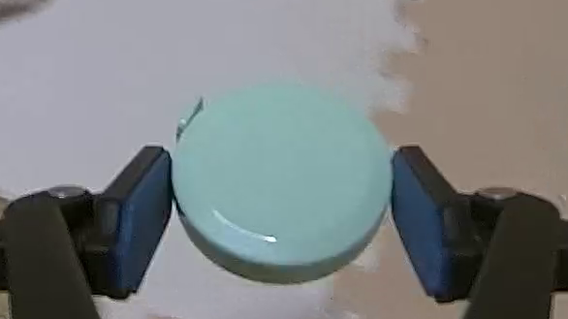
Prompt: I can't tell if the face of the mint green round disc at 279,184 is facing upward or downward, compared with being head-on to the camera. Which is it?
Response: upward

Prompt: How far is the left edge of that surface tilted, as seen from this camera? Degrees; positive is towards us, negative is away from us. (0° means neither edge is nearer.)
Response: 2

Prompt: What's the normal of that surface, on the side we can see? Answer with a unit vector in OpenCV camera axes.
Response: [0.03, -0.56, -0.83]

